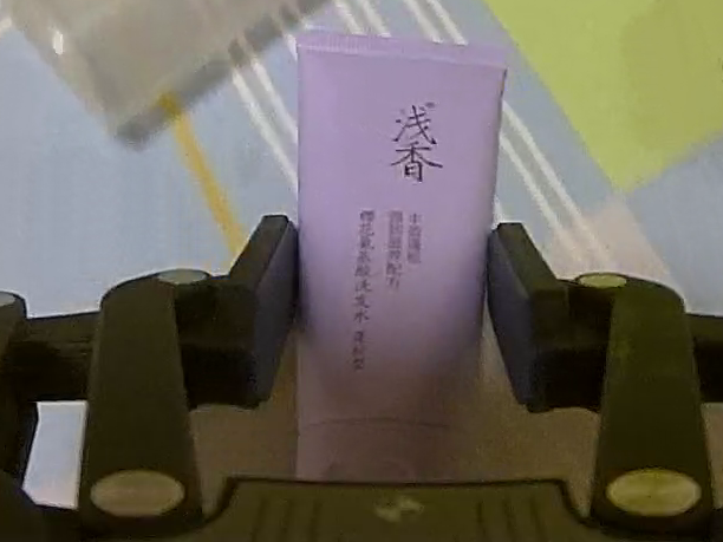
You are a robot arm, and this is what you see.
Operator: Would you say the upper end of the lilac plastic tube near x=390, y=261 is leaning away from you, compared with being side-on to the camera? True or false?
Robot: false
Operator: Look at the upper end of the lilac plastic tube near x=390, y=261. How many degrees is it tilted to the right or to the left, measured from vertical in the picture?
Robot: to the right by 4°
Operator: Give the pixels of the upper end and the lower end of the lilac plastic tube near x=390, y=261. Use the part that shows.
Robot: x=406, y=38 and x=373, y=482
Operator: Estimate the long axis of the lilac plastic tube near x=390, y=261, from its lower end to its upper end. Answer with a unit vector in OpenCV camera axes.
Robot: x=0.07, y=-0.95, z=-0.29
